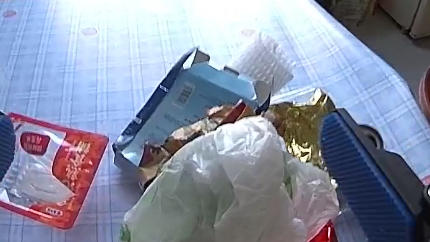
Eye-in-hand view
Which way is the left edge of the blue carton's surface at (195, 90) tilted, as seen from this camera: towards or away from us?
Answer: Away
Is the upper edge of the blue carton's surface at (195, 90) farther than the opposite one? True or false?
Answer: True
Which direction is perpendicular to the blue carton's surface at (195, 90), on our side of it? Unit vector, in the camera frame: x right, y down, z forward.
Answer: x=-0.32, y=-0.31, z=-0.89
